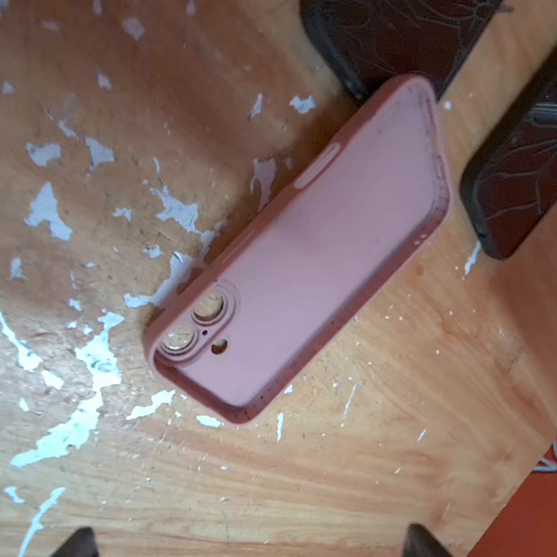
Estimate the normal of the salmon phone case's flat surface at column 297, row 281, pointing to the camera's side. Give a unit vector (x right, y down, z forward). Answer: x=0.52, y=0.32, z=-0.79
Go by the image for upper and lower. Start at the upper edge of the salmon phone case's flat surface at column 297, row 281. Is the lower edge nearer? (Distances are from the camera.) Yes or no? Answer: No
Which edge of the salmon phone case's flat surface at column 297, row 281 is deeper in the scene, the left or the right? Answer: The right edge
